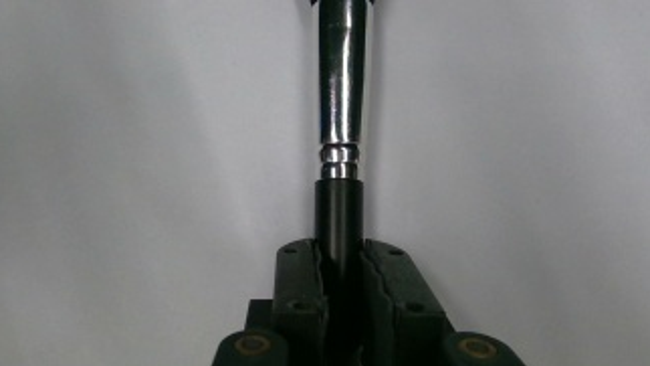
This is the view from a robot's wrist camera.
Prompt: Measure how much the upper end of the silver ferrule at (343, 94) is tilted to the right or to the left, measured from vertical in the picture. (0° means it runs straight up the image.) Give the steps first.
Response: Ends: upper (347, 0); lower (339, 177)
Result: 3 deg right.

